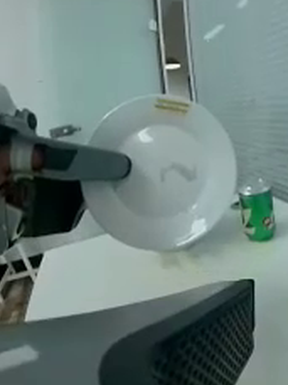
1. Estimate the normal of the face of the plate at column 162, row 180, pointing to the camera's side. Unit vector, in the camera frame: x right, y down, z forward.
x=-0.22, y=0.04, z=-0.98
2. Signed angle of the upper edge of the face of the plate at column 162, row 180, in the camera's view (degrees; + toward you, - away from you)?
0
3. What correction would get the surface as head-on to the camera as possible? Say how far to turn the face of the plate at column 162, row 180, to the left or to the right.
Turn it to the right by 9 deg
